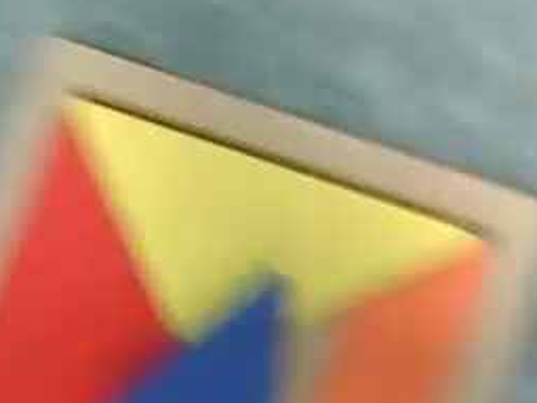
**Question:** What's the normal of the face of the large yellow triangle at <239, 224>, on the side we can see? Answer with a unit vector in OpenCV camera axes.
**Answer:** [-0.29, -0.37, -0.88]

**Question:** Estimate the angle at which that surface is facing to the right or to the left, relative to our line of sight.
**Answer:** 20° to the left

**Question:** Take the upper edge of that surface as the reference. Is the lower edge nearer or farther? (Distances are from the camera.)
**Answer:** nearer

